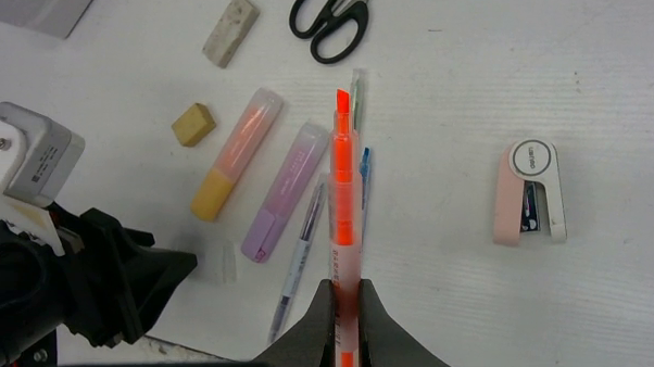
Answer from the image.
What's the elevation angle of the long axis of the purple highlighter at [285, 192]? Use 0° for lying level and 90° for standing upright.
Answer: 4°
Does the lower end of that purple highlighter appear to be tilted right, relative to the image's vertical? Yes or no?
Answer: No
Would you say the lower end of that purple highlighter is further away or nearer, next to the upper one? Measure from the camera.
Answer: Further away
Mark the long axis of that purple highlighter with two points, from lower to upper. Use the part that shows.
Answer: [250, 259] and [321, 126]
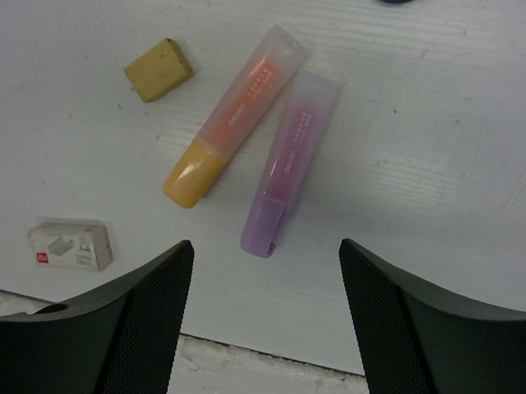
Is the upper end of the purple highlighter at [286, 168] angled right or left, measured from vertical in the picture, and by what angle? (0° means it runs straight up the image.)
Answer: 21° right
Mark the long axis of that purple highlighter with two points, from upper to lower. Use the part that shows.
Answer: [322, 76] and [253, 254]
